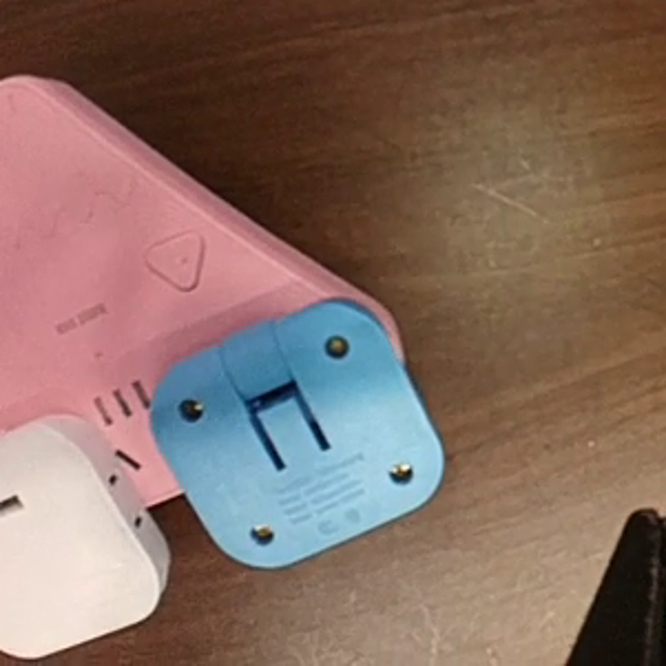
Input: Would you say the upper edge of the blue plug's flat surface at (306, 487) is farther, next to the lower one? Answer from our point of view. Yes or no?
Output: no
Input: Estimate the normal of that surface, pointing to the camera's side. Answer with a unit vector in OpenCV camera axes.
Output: (0.00, 0.22, -0.97)
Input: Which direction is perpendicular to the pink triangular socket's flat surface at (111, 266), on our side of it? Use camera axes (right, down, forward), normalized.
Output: (0.00, 0.22, -0.97)
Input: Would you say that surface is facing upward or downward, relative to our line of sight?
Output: downward
